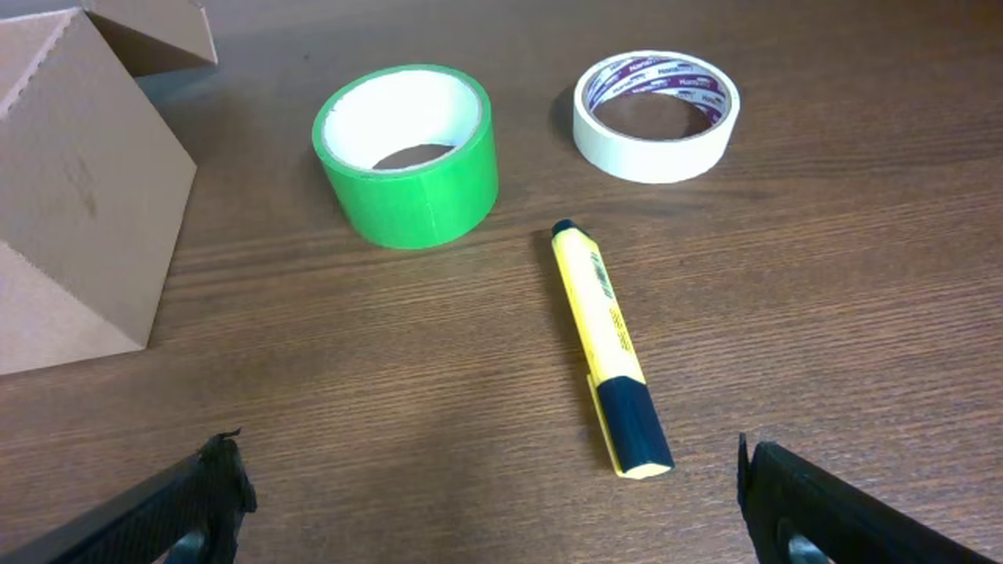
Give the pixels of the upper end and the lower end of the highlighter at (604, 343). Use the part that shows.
(567, 218) and (644, 477)
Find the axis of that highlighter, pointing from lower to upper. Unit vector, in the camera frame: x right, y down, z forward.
[-0.14, -0.79, 0.60]
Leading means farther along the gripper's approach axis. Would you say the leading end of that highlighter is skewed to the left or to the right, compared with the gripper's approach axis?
To the left.
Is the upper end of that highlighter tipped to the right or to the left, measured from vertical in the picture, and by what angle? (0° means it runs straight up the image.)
To the left by 17°.
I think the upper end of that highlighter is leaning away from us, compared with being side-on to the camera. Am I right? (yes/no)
Yes.
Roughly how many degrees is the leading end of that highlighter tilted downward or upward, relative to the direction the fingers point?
Upward by 28°.
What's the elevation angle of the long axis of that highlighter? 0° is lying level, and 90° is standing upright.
1°.
